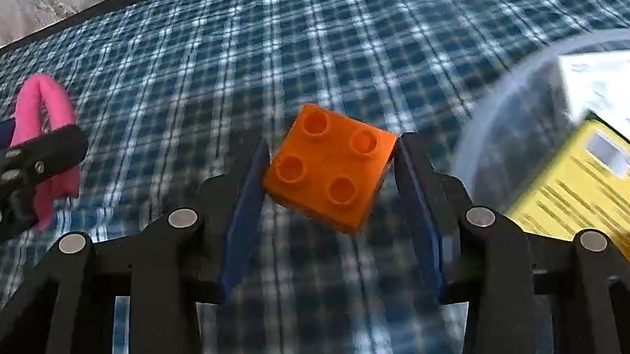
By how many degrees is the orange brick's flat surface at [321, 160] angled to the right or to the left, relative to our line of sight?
To the left by 6 deg.

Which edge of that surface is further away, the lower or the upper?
The upper edge.

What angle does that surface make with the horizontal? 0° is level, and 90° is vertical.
21 deg.

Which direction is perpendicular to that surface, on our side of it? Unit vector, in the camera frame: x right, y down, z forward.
(-0.11, -0.26, -0.96)

